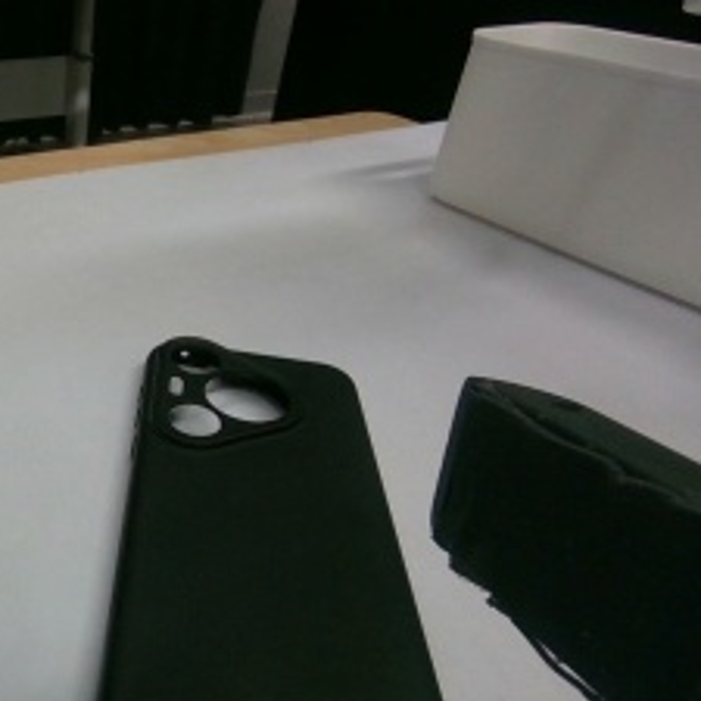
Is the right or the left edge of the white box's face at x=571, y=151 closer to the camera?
the right edge
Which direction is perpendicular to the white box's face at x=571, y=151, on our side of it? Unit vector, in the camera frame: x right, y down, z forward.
(-0.65, 0.28, -0.71)
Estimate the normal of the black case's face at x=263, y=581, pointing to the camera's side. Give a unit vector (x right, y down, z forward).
(0.27, -0.82, -0.50)
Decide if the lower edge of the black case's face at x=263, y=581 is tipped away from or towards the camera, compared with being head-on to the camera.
towards the camera
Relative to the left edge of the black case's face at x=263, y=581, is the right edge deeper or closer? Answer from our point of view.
deeper
